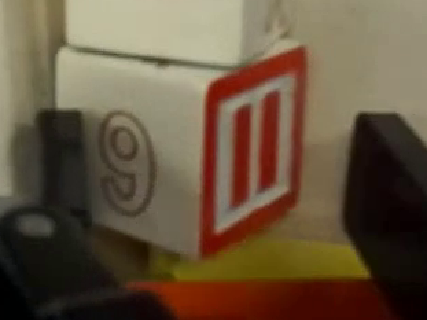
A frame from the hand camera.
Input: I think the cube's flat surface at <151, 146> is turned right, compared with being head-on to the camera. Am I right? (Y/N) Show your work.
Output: Normal (right, down, forward): [-0.37, 0.32, -0.87]
Result: N
